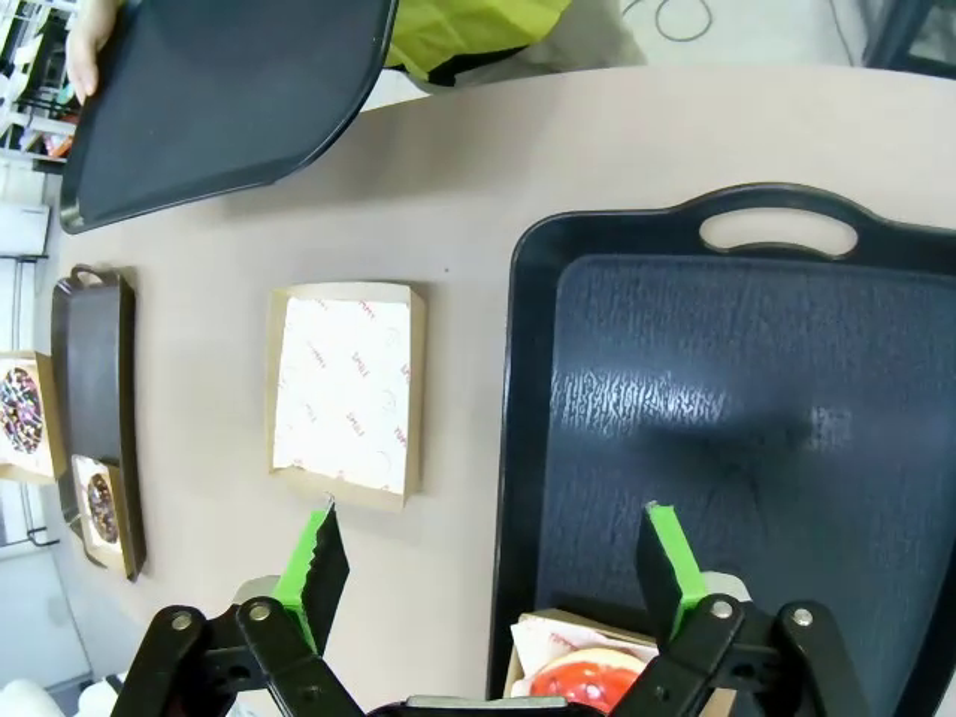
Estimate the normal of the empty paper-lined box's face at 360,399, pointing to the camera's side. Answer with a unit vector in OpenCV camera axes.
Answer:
x=-0.43, y=0.03, z=-0.90
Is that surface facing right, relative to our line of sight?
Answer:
No
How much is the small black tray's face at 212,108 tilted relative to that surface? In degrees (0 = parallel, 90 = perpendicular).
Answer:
2 degrees
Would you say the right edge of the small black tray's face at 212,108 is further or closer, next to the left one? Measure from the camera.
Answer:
Closer
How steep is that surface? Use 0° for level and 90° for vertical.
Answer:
3 degrees
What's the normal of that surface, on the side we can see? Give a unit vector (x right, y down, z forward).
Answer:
x=-0.41, y=0.00, z=-0.91
